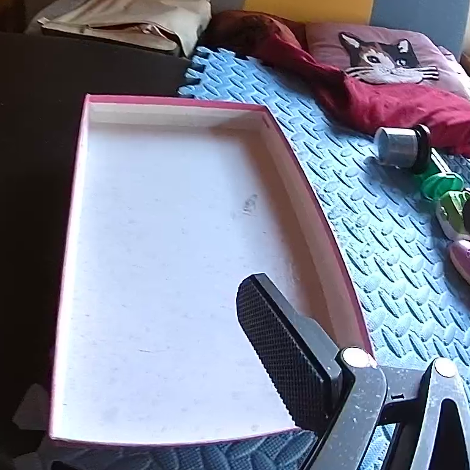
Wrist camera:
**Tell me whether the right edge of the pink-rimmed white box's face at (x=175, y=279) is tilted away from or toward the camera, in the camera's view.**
Away.

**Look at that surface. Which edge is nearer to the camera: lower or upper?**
Lower.

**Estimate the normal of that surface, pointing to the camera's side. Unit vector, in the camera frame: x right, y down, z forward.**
(0.28, -0.62, -0.74)

